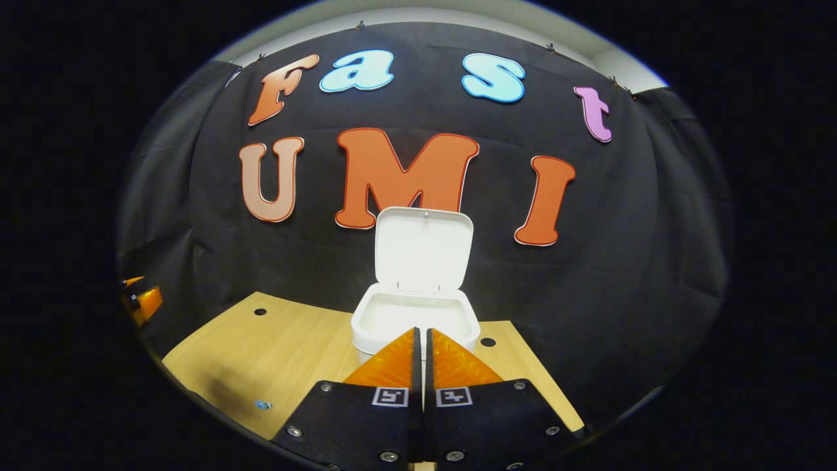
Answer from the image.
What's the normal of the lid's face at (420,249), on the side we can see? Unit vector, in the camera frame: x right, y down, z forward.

x=-0.05, y=0.23, z=-0.97

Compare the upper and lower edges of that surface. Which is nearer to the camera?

Upper

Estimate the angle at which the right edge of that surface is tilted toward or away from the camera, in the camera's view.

2° toward

